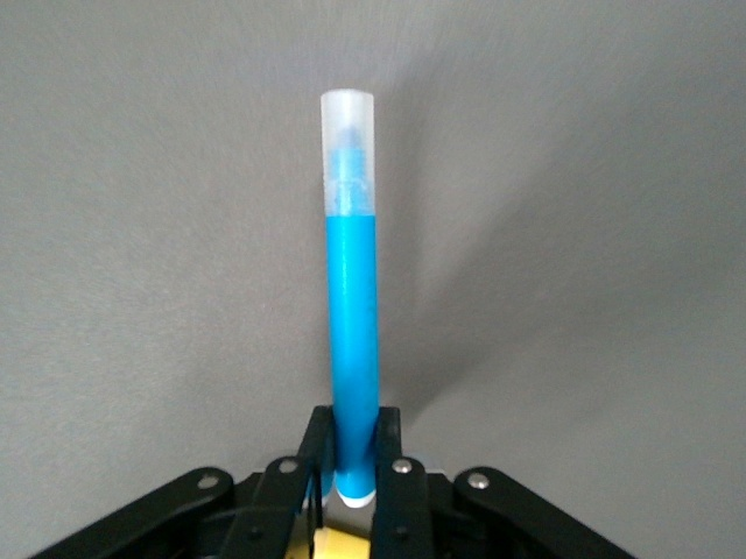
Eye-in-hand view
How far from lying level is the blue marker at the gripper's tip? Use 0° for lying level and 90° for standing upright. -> 2°.
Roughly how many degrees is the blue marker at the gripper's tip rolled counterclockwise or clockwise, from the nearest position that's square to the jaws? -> 0°.
